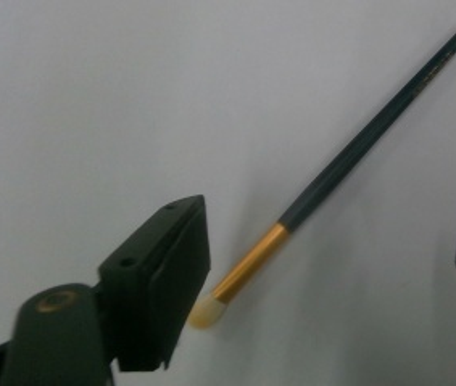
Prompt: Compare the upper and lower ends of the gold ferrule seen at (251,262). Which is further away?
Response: The lower end

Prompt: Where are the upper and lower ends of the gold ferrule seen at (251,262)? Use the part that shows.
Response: (284,227) and (217,299)

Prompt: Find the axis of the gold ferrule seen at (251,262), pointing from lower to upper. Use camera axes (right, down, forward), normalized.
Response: (0.66, -0.74, -0.14)

